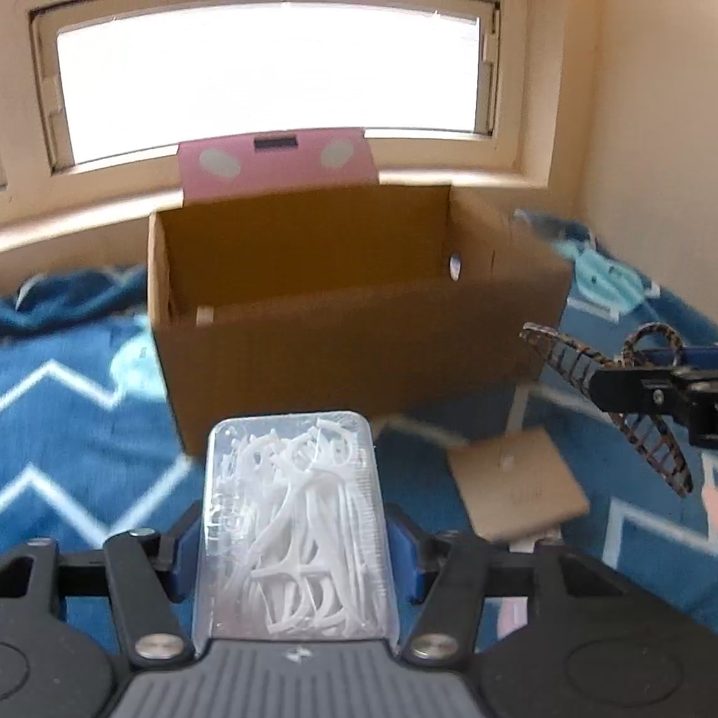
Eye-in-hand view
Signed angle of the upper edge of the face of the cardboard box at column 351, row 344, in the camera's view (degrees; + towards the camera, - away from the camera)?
40

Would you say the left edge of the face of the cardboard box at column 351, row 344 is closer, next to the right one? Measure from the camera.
Yep

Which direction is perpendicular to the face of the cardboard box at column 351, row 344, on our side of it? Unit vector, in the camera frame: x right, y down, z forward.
x=0.35, y=0.63, z=-0.70

